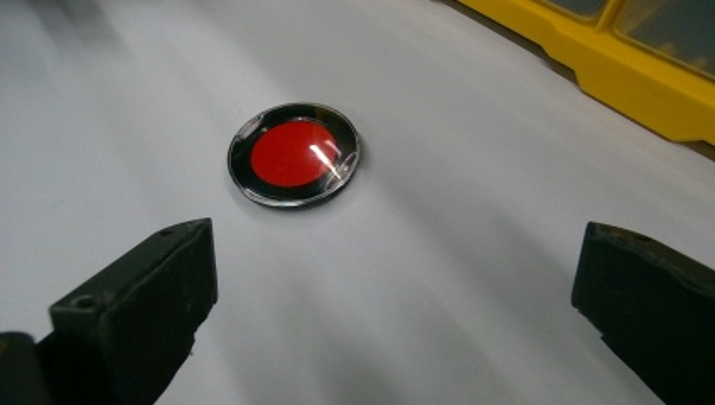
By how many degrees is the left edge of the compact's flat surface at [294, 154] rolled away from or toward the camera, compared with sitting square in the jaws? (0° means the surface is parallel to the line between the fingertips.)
Away from the camera by 2°
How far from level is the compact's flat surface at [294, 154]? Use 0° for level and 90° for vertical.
2°
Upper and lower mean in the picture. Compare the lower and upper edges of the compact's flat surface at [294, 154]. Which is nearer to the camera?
The lower edge
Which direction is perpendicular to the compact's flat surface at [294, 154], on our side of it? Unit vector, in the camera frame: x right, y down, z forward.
[-0.03, -0.52, -0.85]
